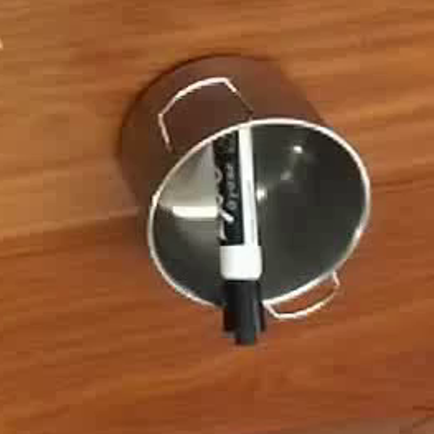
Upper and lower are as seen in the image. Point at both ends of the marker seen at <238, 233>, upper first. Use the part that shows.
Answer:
<231, 125> and <245, 343>
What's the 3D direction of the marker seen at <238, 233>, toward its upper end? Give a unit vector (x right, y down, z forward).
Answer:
x=-0.05, y=-1.00, z=-0.05
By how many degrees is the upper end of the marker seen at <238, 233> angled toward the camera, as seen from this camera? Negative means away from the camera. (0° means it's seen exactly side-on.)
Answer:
4
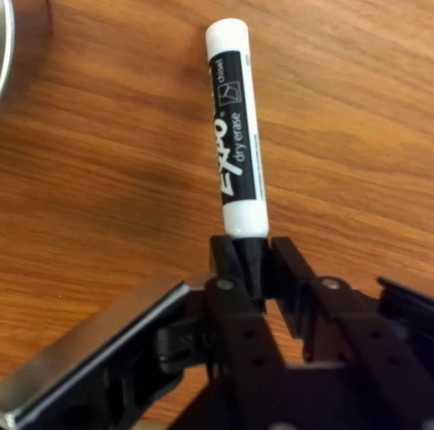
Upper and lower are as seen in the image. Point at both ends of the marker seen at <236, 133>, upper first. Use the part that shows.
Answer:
<226, 19> and <246, 238>
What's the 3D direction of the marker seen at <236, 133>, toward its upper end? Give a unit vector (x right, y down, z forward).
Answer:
x=-0.07, y=-0.97, z=0.21
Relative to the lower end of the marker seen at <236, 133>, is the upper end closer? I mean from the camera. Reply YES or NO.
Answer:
NO
